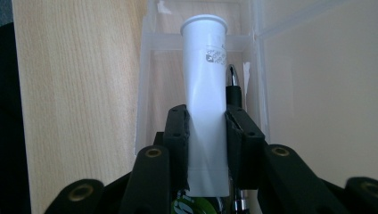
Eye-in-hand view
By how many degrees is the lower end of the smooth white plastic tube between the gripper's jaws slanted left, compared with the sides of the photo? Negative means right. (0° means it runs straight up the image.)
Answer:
-1
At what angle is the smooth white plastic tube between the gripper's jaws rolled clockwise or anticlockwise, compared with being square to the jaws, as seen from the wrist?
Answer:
1° anticlockwise
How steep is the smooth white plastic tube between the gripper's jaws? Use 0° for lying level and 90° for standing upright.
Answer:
4°
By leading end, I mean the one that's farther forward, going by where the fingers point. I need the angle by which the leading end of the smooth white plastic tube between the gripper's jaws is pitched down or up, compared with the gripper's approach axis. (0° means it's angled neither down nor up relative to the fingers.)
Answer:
65° up
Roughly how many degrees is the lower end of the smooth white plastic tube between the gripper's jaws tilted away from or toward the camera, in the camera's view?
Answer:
9° toward the camera
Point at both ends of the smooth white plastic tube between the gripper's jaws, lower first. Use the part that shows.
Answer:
[206, 196] and [202, 15]
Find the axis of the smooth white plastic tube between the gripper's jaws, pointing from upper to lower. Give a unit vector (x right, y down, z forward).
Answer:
x=0.02, y=0.99, z=-0.12
